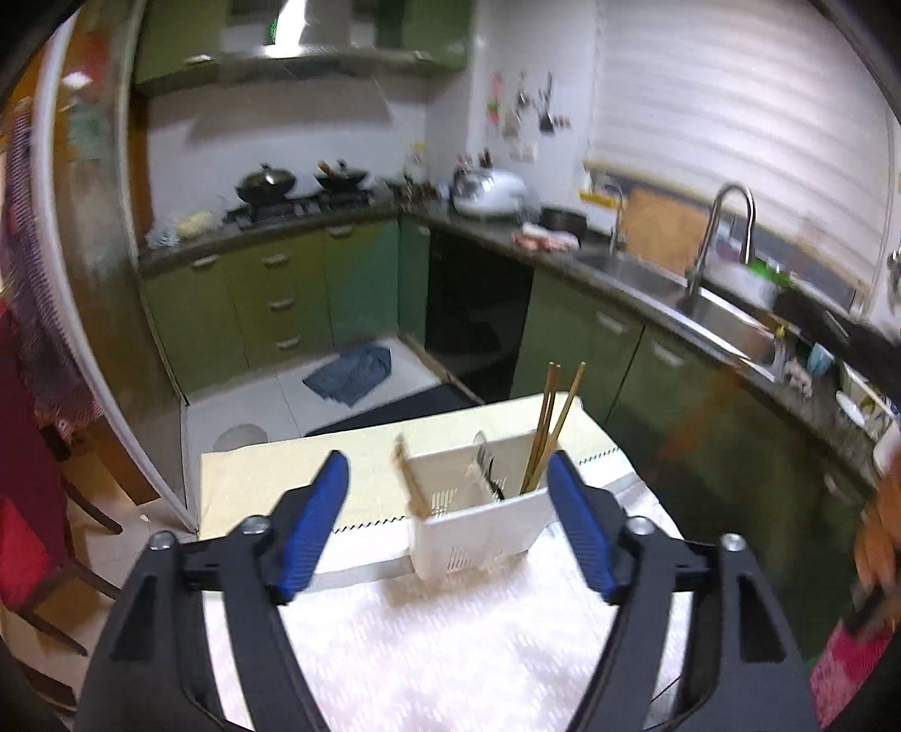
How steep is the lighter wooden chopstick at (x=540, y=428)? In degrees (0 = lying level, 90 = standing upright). 71 deg
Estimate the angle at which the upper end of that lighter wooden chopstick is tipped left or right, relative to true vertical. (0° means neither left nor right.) 5 deg left
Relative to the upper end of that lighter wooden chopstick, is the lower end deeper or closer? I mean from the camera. deeper
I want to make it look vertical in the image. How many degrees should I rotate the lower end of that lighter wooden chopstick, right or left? turn it 14 deg right
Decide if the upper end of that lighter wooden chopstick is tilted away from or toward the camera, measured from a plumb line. away
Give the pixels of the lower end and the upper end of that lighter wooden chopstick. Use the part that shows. (x=523, y=494) and (x=555, y=362)
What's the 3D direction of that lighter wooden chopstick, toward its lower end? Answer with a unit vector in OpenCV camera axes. (-0.12, 0.95, 0.29)
